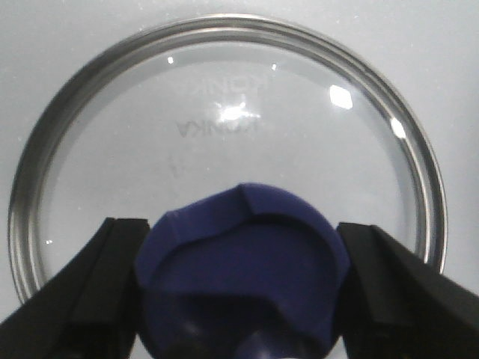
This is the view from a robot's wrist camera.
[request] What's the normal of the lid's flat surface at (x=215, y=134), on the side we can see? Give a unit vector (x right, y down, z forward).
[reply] (0.06, 0.14, -0.99)
